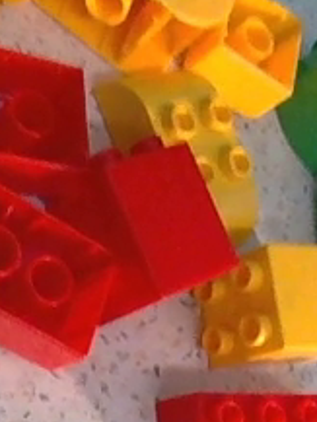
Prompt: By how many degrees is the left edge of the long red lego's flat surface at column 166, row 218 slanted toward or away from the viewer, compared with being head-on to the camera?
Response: 40 degrees toward the viewer

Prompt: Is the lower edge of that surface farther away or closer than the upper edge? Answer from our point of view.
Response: closer

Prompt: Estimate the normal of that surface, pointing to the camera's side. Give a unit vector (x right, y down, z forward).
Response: x=0.59, y=-0.36, z=-0.72

